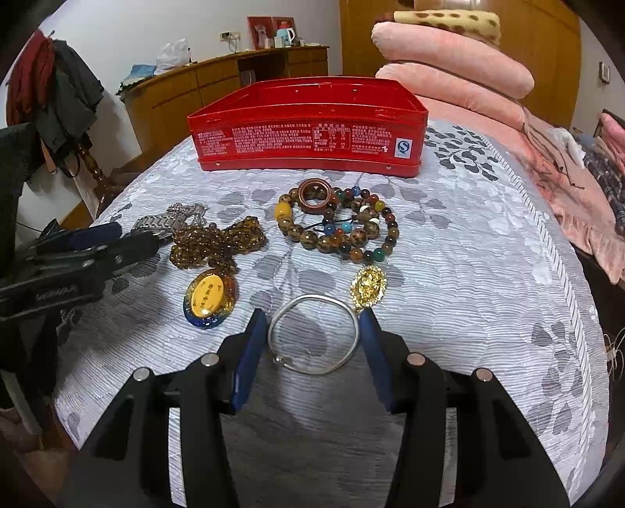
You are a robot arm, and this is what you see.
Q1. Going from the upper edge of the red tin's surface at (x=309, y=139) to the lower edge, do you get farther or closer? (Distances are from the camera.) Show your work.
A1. Normal (right, down, forward): [-0.17, 0.74, -0.65]
Result: Farther

